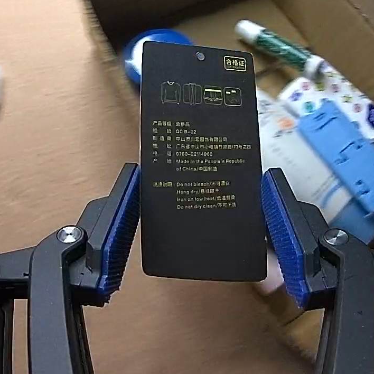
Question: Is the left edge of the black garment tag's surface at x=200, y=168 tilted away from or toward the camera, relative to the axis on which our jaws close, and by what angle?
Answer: 11 degrees toward

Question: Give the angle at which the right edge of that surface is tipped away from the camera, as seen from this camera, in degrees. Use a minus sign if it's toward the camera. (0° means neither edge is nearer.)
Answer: 12

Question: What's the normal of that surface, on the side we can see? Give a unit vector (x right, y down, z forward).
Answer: x=0.16, y=-0.02, z=-0.99

